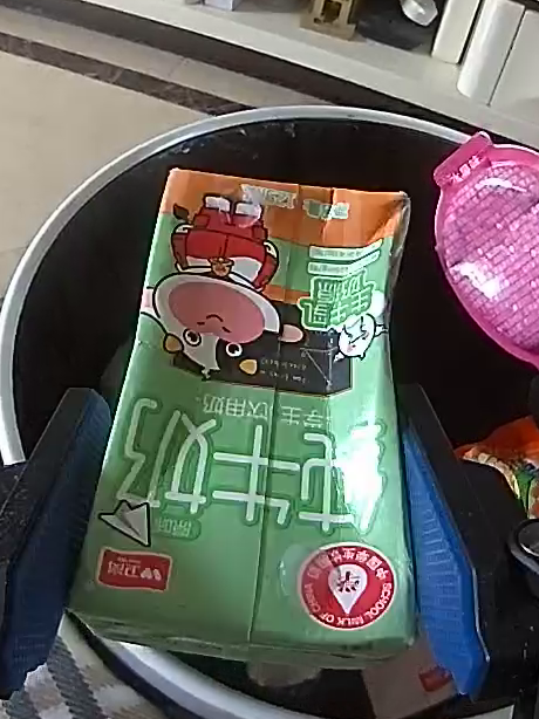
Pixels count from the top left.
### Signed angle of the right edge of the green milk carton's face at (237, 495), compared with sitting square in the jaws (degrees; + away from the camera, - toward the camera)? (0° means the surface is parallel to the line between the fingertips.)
-1

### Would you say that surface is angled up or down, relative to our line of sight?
Up

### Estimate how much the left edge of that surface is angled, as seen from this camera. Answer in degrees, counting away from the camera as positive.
0

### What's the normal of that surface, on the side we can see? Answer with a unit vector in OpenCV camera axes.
(0.04, -0.49, -0.87)

